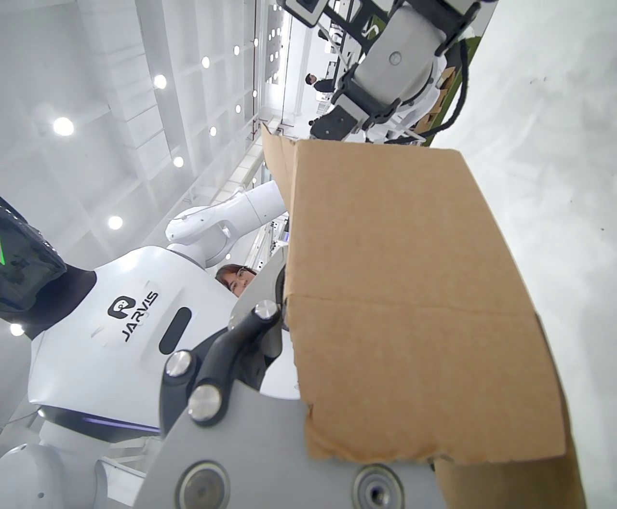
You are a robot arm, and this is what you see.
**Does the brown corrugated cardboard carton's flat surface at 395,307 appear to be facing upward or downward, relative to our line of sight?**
upward

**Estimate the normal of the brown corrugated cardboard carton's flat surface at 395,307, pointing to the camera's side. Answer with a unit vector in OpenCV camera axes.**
[0.00, -0.46, -0.89]

